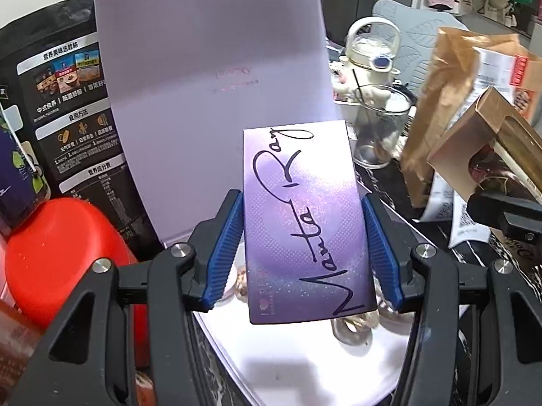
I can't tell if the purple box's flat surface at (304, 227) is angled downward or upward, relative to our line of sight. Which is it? up
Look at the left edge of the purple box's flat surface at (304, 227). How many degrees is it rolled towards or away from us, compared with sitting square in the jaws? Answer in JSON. {"direction": "none", "degrees": 0}
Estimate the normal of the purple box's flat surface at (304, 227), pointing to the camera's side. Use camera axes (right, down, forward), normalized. x=-0.08, y=-0.27, z=-0.96
